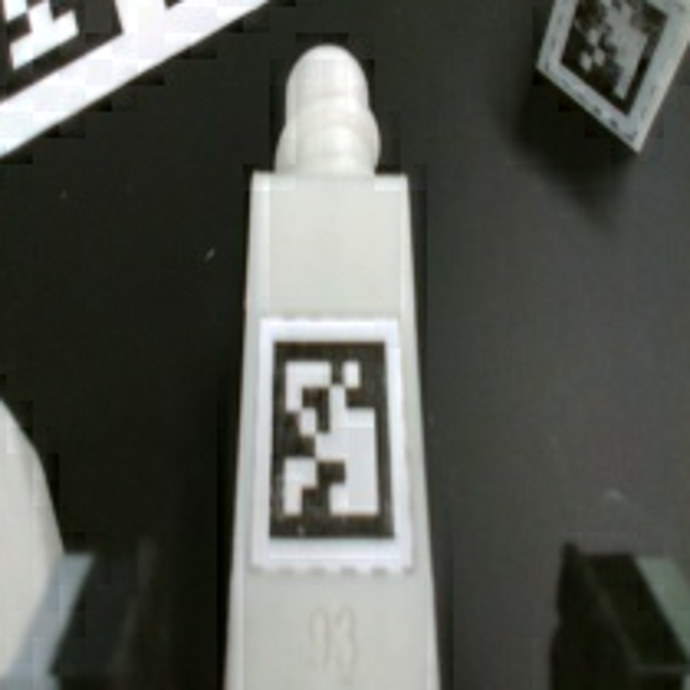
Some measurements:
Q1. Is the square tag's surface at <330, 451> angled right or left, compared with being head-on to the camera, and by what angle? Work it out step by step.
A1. Normal (right, down, forward): [0.05, -0.51, -0.86]
Result: right by 2°

